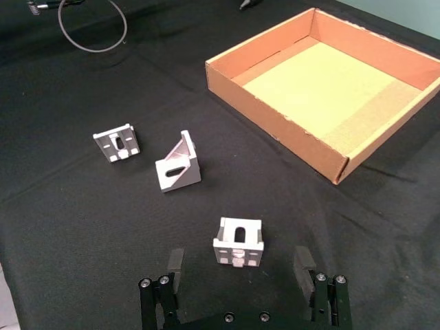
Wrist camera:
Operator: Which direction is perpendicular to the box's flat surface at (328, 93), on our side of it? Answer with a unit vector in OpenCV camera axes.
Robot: x=-0.03, y=-0.59, z=-0.81
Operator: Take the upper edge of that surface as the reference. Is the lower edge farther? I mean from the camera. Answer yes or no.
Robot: No
